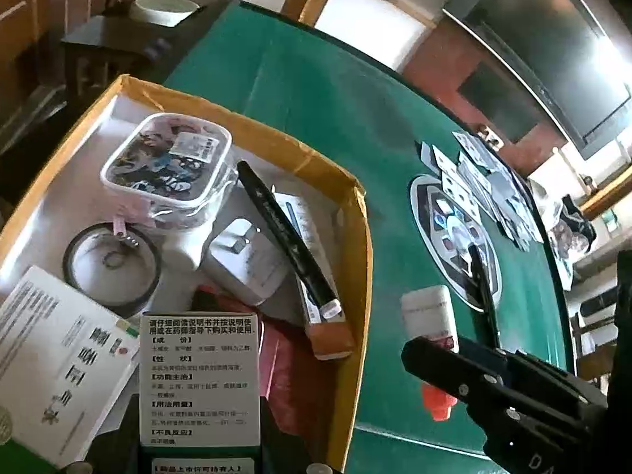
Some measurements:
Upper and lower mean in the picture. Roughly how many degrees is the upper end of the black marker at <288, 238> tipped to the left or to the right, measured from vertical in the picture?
32 degrees left
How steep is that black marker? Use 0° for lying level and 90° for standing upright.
11 degrees
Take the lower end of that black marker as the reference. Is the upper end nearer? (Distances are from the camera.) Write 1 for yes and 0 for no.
0
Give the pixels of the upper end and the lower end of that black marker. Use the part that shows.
<237, 162> and <334, 316>
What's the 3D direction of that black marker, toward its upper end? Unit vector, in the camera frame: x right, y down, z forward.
[-0.49, -0.74, 0.46]
